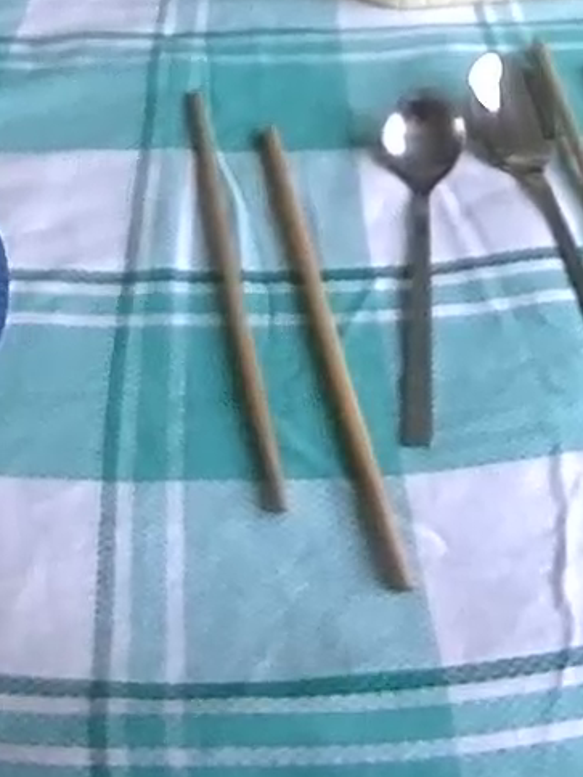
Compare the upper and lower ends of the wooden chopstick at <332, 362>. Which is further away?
Upper
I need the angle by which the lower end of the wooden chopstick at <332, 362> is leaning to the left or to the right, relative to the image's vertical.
Right by 17 degrees
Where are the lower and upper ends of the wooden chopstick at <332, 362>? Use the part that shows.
<404, 591> and <266, 127>
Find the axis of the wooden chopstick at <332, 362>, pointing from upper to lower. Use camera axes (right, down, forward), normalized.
(0.18, 0.78, -0.60)
